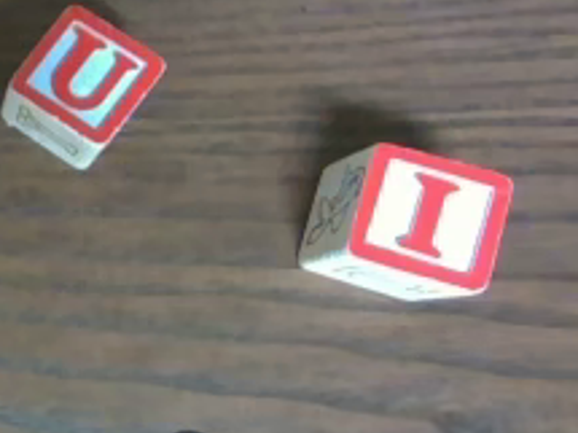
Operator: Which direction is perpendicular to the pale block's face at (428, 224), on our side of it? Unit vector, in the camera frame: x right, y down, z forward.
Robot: [0.34, -0.16, -0.93]
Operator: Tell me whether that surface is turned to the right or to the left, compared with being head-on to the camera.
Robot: right
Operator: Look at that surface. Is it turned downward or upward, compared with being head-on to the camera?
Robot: up
